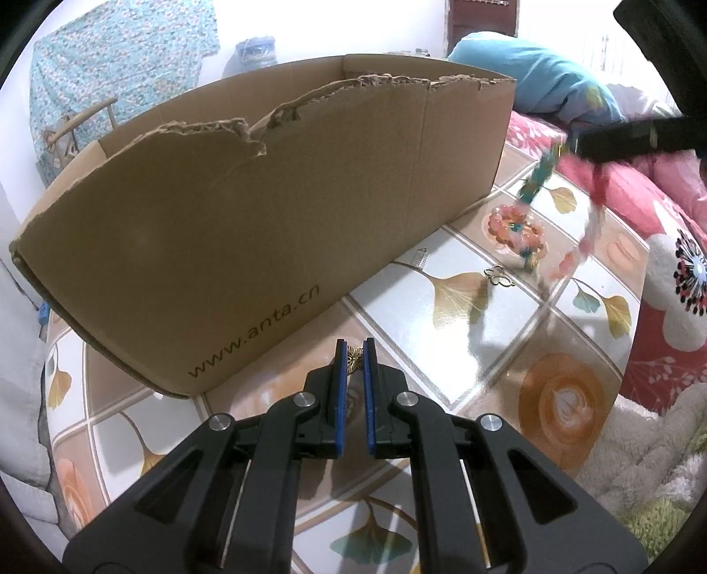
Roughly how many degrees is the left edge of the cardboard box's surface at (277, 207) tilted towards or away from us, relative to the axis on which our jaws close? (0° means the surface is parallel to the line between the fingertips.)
40° towards
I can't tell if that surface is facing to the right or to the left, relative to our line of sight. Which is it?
Right
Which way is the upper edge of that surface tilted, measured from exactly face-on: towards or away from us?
Towards
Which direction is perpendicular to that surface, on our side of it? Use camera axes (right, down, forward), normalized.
[0.65, 0.60, -0.47]
